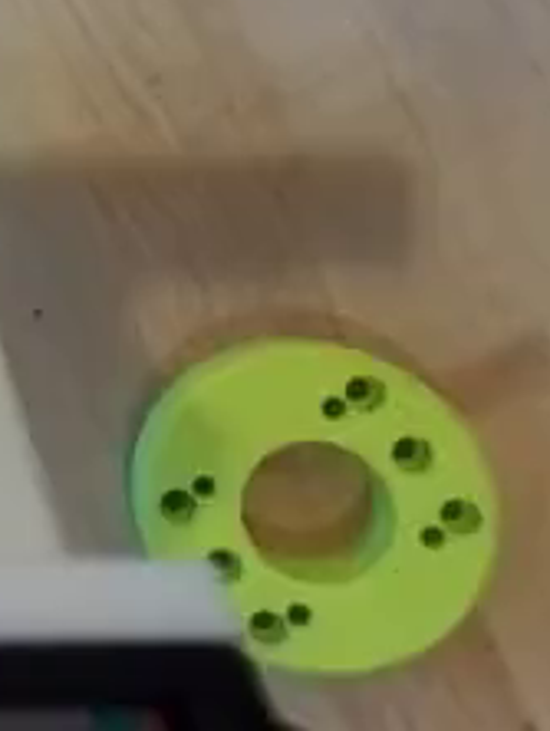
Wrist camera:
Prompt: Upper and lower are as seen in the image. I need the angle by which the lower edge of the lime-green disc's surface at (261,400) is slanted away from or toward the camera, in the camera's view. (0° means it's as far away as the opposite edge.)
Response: away from the camera by 10 degrees

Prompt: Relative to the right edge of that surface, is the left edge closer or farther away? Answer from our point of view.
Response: closer

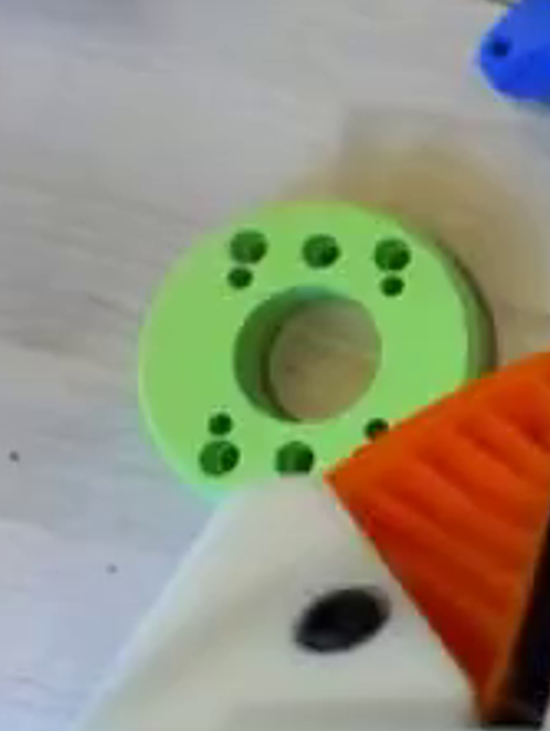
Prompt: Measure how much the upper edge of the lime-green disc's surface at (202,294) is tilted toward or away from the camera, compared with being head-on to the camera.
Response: away from the camera by 12 degrees

